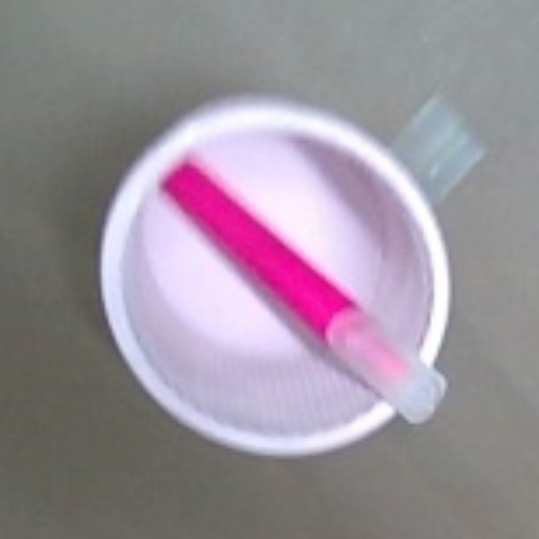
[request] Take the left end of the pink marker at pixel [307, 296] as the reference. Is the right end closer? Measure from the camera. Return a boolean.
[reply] True
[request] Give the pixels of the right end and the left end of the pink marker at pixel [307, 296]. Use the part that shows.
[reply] [435, 411] and [170, 171]
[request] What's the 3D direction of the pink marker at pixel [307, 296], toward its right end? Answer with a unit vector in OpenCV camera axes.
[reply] (0.72, 0.64, -0.27)
